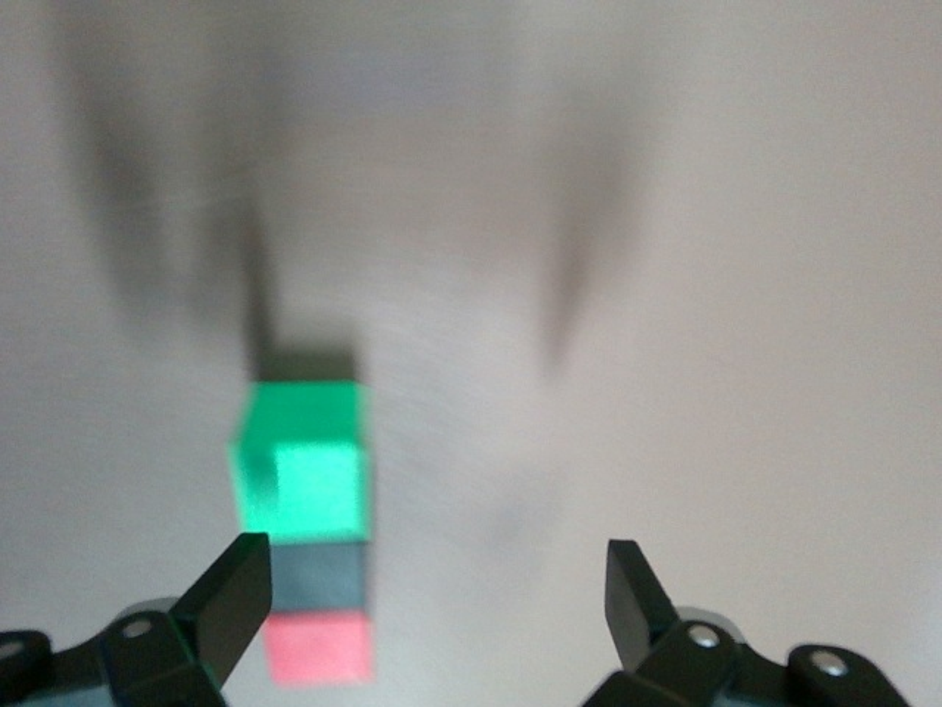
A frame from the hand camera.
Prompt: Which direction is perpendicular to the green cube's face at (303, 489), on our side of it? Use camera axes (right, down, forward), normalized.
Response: [0.12, 0.27, -0.95]

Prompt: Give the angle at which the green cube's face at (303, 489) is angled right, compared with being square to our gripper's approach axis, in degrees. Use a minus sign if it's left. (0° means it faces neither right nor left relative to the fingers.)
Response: 7

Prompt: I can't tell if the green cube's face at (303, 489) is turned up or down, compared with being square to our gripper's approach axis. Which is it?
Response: down

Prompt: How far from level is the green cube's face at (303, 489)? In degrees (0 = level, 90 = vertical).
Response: 11°

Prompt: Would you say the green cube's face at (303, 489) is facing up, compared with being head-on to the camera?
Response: no

